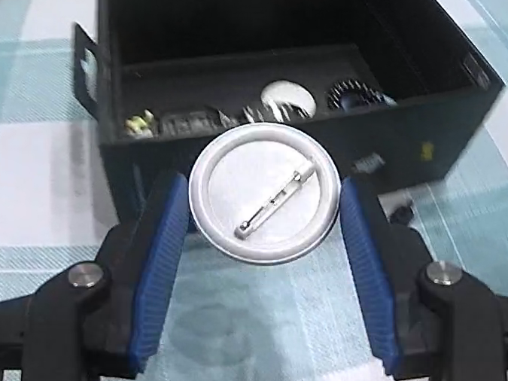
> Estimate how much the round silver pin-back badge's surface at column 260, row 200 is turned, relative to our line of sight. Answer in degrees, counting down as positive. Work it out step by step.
Normal (right, down, forward): (0.06, -0.39, -0.92)
Result: -22
